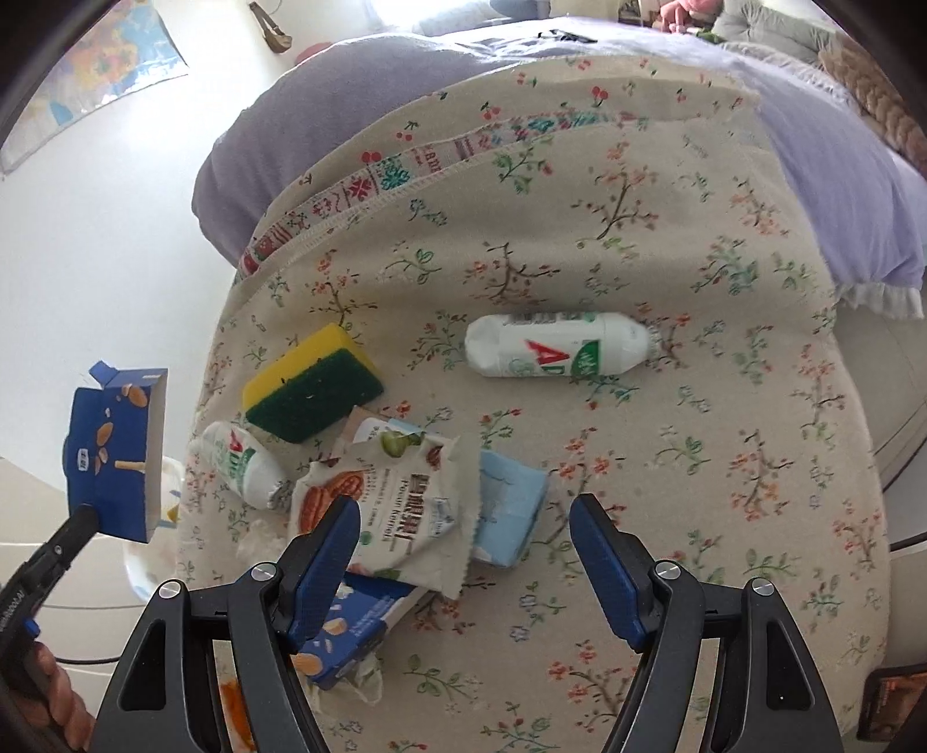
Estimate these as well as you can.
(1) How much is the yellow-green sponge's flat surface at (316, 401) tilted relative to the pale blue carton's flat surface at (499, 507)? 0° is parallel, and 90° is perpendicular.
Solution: 88 degrees
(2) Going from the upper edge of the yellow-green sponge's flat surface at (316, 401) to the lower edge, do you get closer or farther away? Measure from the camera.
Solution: Farther away
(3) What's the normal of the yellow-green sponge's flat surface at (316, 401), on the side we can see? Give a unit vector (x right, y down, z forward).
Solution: x=0.39, y=0.73, z=-0.56
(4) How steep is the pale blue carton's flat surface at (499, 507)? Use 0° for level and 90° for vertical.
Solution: 2 degrees
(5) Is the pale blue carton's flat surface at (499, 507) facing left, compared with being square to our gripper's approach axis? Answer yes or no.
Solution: Yes
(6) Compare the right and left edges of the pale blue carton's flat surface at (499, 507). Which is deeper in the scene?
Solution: The left edge
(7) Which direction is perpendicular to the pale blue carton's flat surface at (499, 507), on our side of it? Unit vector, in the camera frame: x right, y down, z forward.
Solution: x=-0.25, y=-0.47, z=-0.85
